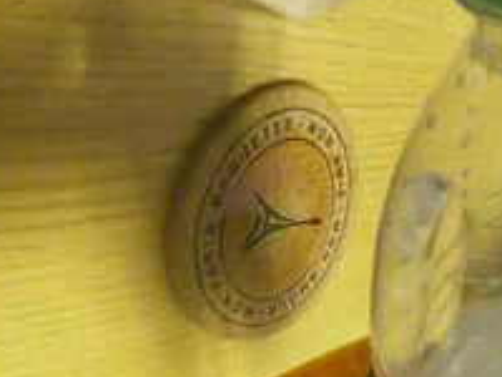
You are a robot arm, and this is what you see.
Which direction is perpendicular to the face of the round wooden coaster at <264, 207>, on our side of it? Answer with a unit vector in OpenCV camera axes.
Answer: (0.78, 0.17, -0.60)
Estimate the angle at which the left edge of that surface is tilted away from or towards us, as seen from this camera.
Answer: Towards by 54°.
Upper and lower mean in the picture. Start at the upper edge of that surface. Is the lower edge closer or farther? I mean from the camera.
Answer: Farther.
